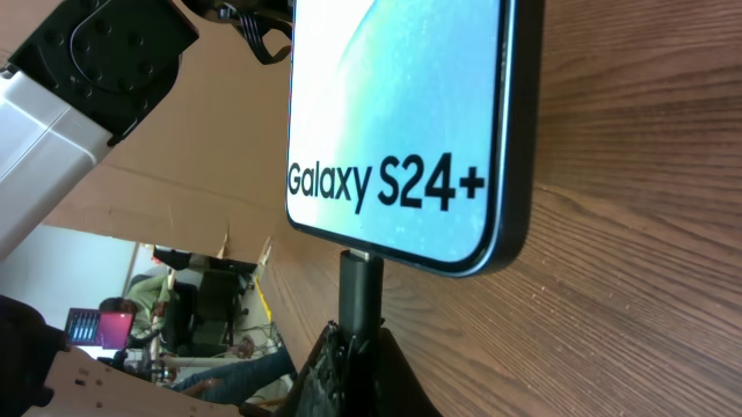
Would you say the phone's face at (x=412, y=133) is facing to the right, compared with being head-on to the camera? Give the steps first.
Normal (right, down, forward): x=-0.78, y=-0.01, z=-0.63
Result: no
